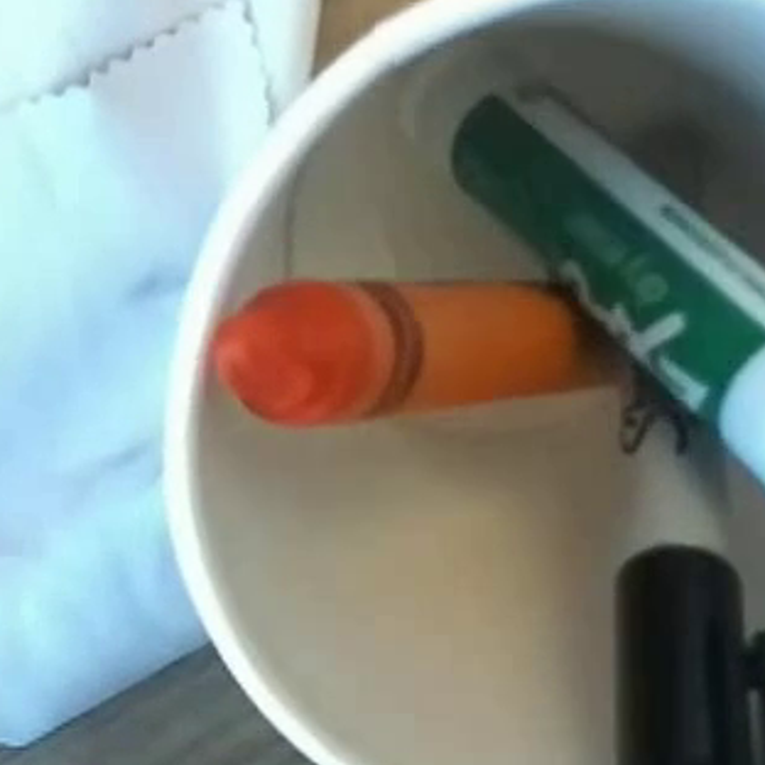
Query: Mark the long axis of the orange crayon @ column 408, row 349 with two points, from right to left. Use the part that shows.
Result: column 611, row 342 and column 211, row 357
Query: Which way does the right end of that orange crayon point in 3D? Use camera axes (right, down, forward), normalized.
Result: [0.55, -0.03, 0.84]
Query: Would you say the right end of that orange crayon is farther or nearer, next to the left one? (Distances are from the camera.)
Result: farther
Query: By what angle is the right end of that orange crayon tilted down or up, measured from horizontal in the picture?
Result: up by 2 deg
